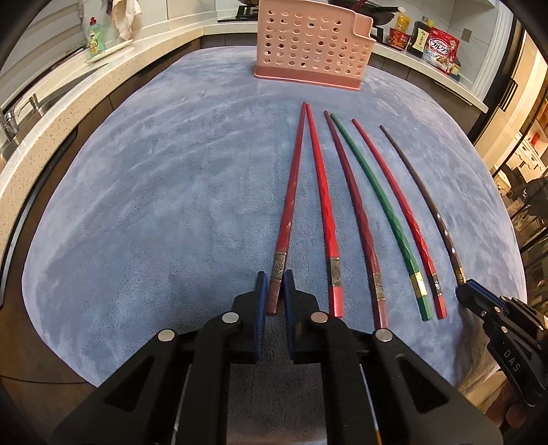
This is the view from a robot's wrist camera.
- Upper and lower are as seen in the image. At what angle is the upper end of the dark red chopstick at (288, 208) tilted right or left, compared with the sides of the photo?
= 9 degrees right
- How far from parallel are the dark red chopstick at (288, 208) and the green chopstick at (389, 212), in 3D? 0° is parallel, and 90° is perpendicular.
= 20 degrees
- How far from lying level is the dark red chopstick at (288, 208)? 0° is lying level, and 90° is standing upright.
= 0 degrees
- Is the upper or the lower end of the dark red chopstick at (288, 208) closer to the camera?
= lower
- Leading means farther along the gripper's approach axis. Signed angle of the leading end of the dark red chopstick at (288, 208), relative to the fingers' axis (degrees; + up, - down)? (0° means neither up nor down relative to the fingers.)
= 44
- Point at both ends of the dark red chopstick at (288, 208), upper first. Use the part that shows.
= (304, 102) and (270, 314)
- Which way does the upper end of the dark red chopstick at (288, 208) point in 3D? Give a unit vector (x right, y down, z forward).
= x=0.17, y=-0.85, z=0.50
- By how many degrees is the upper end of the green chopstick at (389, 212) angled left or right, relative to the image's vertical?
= 25 degrees left
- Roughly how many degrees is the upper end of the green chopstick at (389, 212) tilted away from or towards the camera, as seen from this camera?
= 27 degrees away
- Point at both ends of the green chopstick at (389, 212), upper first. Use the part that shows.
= (330, 113) and (428, 320)
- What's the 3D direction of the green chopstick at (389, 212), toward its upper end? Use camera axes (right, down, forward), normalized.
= x=-0.19, y=-0.86, z=0.48
